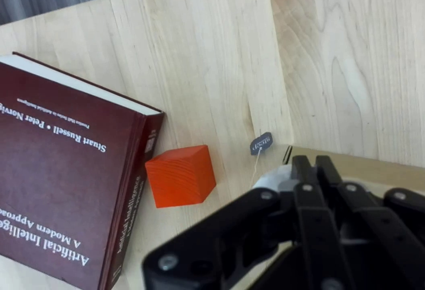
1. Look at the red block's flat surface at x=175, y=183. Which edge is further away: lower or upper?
The lower edge.
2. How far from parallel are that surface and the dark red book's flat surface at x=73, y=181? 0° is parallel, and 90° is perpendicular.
3 degrees.
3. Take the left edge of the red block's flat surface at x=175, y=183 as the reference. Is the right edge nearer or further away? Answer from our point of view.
Nearer.
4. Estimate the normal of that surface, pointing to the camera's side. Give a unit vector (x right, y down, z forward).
(-0.26, 0.22, -0.94)
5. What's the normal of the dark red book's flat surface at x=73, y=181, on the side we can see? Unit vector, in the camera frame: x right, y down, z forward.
(-0.31, 0.21, -0.93)
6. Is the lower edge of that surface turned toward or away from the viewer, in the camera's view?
Away from the viewer.
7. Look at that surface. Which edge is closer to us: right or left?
The right edge.
